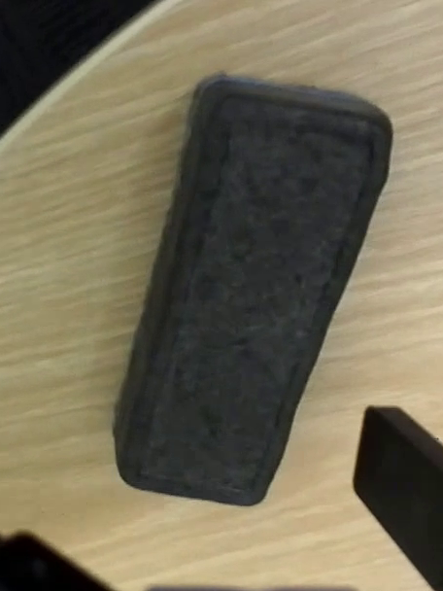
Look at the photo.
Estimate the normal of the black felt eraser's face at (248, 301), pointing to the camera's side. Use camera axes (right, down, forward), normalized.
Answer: [0.13, 0.36, -0.92]
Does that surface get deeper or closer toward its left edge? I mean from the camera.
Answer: closer
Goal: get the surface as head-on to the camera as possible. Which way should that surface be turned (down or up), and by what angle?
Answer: turn it 22° up
